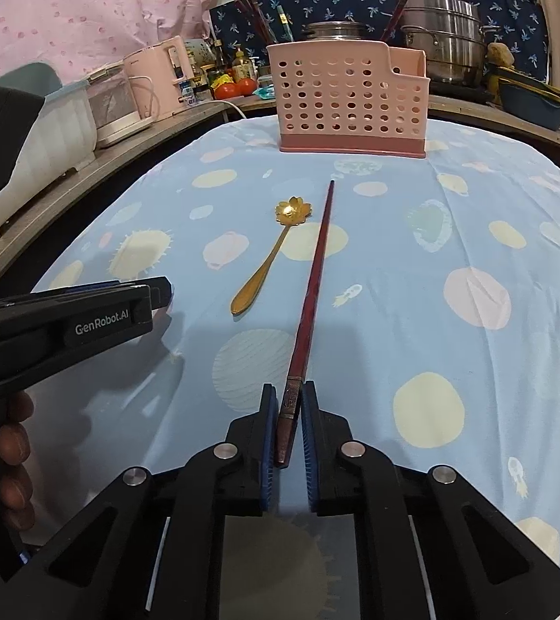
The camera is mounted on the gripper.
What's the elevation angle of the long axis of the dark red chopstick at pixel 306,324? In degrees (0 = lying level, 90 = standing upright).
2°
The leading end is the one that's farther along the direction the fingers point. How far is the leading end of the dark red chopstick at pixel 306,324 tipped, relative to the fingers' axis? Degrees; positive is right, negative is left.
13
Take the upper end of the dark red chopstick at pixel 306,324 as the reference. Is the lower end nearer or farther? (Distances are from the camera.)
nearer
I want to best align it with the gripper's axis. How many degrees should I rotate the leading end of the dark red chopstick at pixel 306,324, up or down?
turn it 36° down
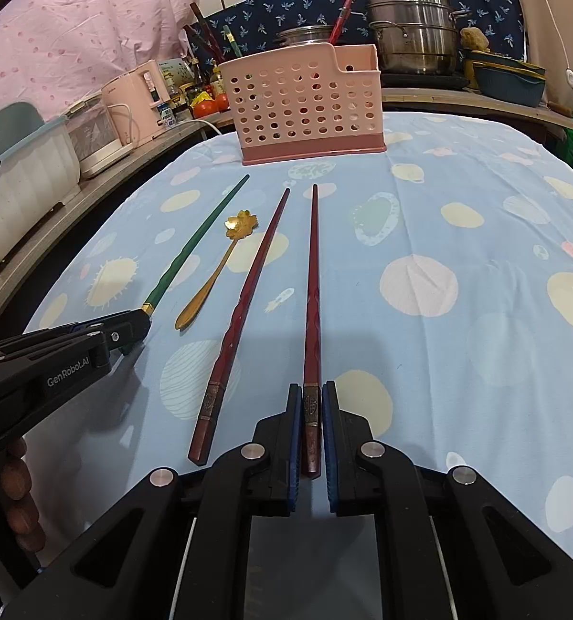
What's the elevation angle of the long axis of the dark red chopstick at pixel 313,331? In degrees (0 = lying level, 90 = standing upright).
1°
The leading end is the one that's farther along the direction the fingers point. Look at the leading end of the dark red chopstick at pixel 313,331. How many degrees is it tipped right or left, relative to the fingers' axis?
1° right
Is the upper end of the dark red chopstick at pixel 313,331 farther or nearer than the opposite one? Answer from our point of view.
farther
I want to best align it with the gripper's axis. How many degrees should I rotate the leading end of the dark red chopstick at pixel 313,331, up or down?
turn it 35° down
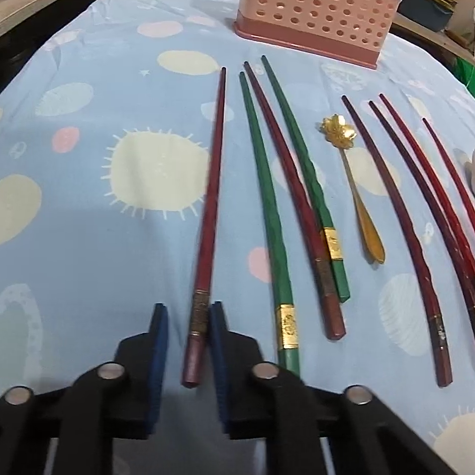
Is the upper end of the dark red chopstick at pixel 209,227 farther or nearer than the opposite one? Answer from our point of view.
farther
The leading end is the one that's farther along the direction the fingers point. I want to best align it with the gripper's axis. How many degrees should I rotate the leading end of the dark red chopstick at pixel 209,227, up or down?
turn it 42° down
